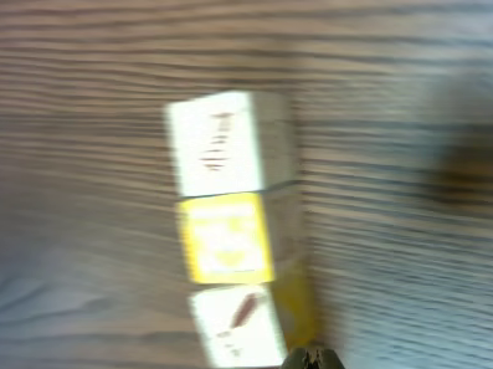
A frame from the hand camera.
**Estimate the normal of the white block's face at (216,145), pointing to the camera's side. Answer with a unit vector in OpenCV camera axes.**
[-0.51, 0.13, -0.85]

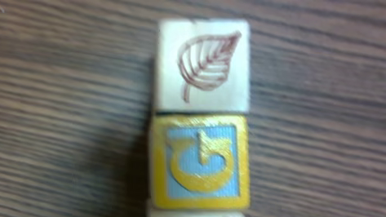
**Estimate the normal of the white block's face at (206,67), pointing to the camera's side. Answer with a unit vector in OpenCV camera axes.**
[0.20, -0.18, -0.96]

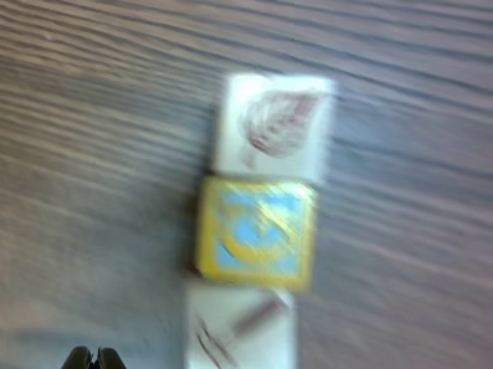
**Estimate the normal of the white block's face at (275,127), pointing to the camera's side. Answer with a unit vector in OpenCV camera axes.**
[0.12, -0.07, -0.99]

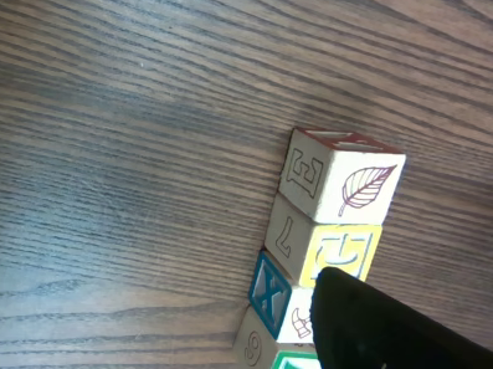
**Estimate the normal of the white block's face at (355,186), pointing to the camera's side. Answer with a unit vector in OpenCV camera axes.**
[0.40, 0.40, -0.82]

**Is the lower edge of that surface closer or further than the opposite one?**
Further

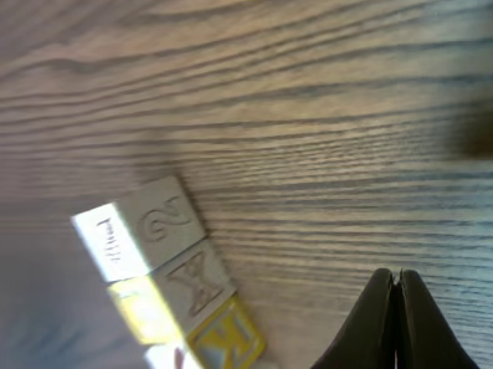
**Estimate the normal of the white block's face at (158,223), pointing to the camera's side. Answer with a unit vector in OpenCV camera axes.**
[0.65, -0.18, -0.74]

